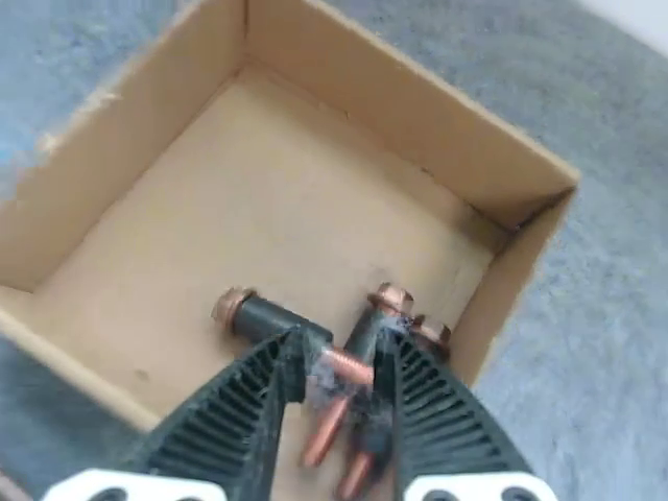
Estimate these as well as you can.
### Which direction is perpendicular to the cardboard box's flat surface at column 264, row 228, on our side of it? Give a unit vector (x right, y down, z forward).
(0.11, -0.28, -0.95)

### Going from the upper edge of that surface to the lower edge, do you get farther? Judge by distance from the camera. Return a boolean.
false

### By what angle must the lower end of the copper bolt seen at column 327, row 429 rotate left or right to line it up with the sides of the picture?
turn it 27° right

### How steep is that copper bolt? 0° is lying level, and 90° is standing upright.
15°

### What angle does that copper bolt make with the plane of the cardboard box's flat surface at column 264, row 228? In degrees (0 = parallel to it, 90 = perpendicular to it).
14°

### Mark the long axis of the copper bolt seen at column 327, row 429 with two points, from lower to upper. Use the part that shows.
column 307, row 468 and column 345, row 393

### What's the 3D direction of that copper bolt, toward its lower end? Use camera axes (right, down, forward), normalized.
(-0.46, 0.88, -0.06)

